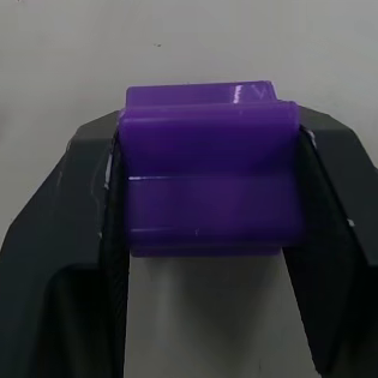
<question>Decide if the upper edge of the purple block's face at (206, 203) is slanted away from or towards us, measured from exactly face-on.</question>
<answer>Away from us</answer>
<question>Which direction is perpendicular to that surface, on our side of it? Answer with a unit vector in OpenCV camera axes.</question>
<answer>x=-0.02, y=-0.28, z=-0.96</answer>
